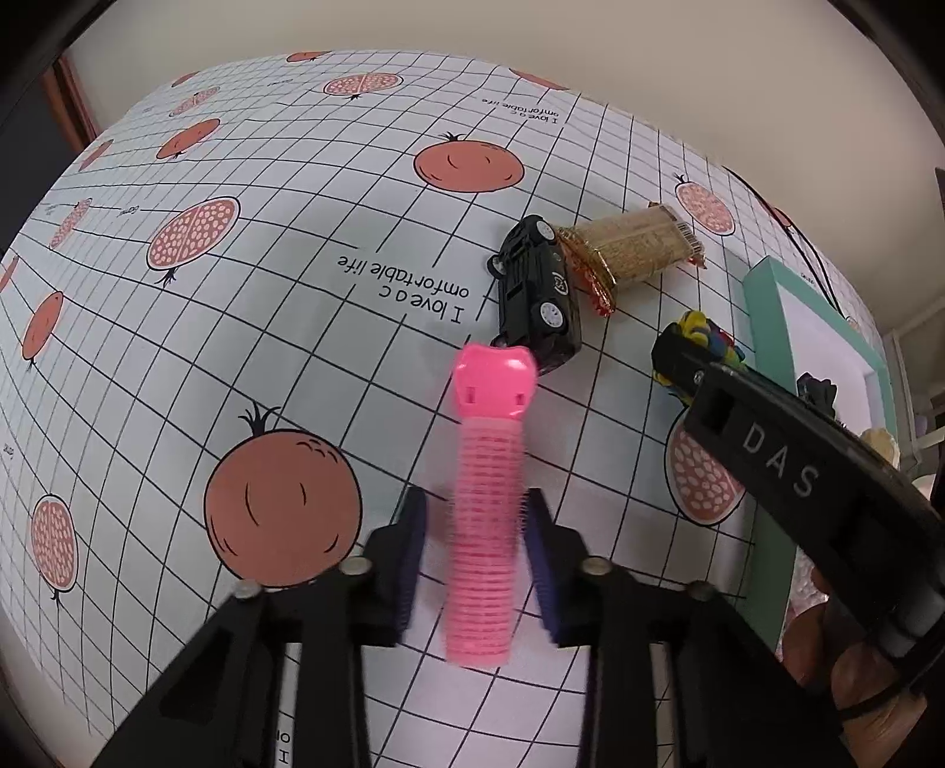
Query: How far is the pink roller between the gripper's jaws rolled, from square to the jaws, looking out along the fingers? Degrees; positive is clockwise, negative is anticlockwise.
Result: 3
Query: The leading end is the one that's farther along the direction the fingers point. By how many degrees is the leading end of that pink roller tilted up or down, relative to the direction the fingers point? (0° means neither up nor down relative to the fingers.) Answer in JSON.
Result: {"direction": "up", "degrees": 60}
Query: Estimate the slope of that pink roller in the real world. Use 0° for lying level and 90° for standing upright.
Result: 3 degrees
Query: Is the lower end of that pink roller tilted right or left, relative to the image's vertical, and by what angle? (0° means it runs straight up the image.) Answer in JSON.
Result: {"direction": "left", "degrees": 3}
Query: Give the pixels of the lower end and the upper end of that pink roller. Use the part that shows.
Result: (477, 666) and (493, 344)
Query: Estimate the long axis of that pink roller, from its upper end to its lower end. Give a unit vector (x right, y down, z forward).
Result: x=-0.05, y=0.95, z=-0.31
